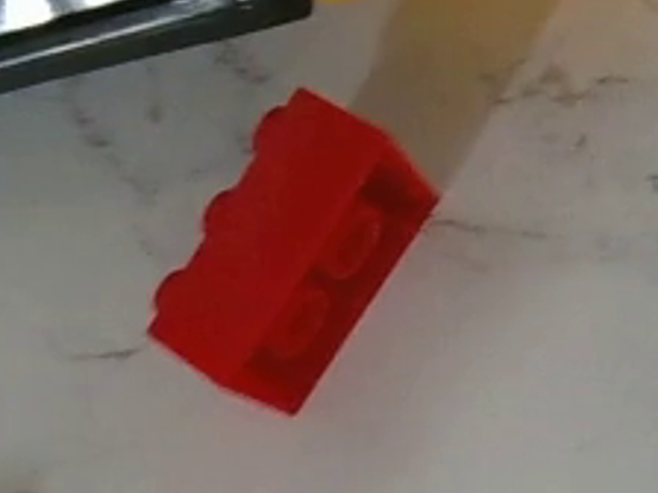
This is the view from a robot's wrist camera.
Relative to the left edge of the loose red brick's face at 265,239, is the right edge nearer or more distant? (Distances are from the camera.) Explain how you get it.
Normal (right, down, forward): [-0.35, -0.28, -0.89]
Result: Nearer.
